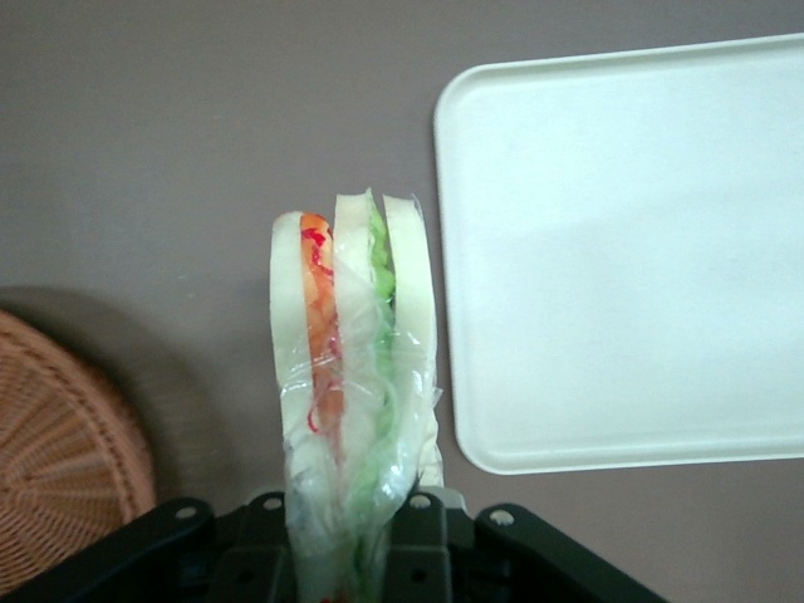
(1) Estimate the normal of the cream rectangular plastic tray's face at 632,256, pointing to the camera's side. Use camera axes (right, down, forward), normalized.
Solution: x=-0.05, y=0.12, z=-0.99
